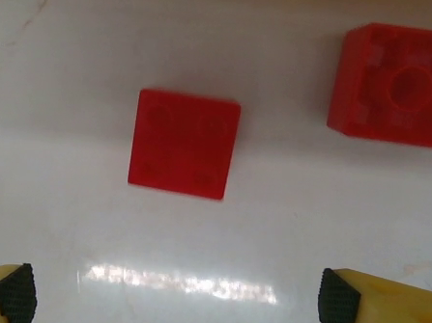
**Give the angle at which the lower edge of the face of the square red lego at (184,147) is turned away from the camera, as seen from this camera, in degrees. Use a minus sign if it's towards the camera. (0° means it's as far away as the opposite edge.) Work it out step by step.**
Normal (right, down, forward): x=0.01, y=0.25, z=-0.97
Result: 12

